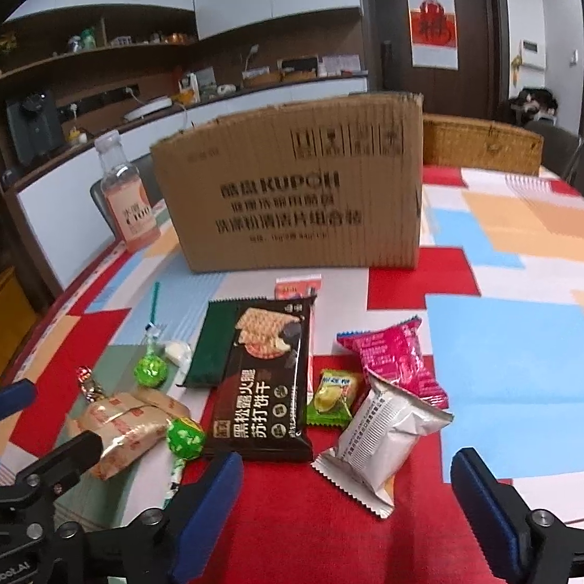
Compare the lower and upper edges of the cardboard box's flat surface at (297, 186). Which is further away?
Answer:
the lower edge
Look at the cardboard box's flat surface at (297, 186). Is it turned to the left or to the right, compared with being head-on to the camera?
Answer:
to the left
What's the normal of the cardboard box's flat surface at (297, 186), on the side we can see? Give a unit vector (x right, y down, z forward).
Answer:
(-0.24, 0.63, -0.74)
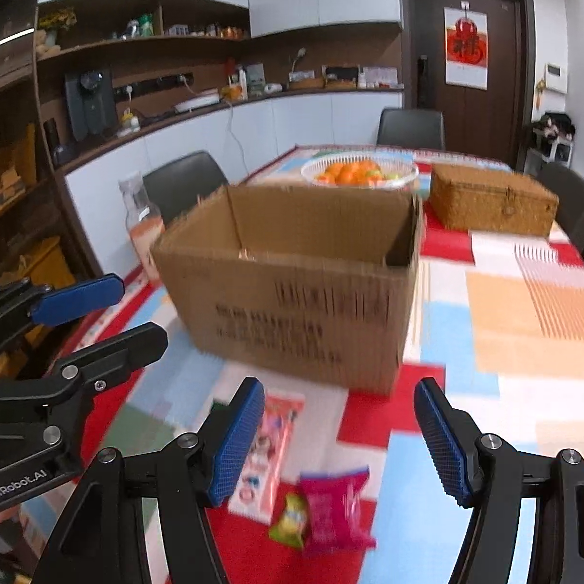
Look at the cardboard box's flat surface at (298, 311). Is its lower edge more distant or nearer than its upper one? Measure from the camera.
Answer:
more distant
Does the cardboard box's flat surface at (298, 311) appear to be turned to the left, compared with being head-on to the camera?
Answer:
yes
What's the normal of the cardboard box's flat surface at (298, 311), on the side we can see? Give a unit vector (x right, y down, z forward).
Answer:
(-0.38, 0.65, -0.66)
